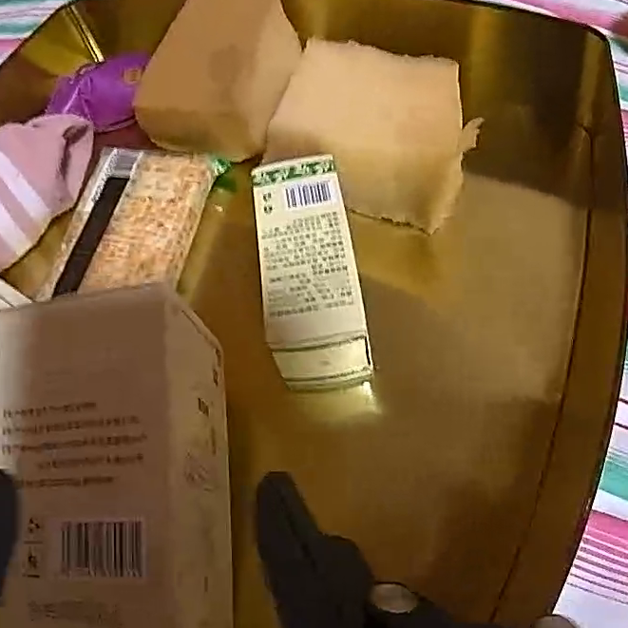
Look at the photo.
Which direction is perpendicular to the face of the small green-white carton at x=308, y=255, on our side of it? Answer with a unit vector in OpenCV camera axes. x=-0.12, y=-0.46, z=-0.88
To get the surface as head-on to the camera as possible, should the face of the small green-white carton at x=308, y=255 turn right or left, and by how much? turn it right by 9 degrees
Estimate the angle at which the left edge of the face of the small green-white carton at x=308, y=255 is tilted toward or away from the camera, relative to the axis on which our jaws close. away by 23 degrees
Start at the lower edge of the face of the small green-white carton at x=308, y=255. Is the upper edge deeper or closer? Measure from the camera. deeper
